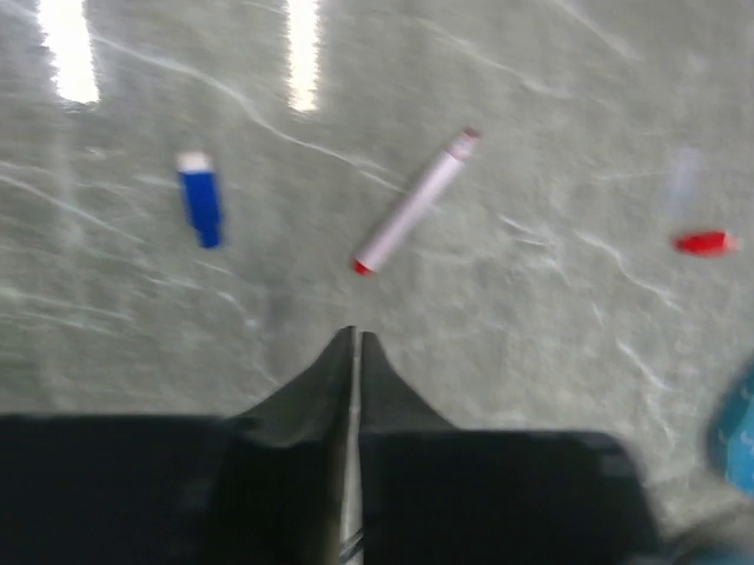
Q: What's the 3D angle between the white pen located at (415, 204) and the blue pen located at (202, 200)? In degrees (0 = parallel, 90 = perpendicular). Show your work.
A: Ends: lower (359, 273); upper (476, 131)
Axis, upper to lower (right, down, forward): [-0.63, 0.77, 0.10]
Other ends: upper (191, 151); lower (213, 247)
Other axis, lower to upper: [-0.03, -0.87, -0.50]
Result: 46 degrees
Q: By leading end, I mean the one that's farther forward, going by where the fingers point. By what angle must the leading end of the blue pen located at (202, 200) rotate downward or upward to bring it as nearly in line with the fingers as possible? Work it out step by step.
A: Ends: upper (191, 151); lower (213, 247)
Axis, lower to upper (right, down, forward): [-0.03, -0.87, -0.50]
Fingers: [0.01, -0.77, 0.64]
Result: turn it 70 degrees down
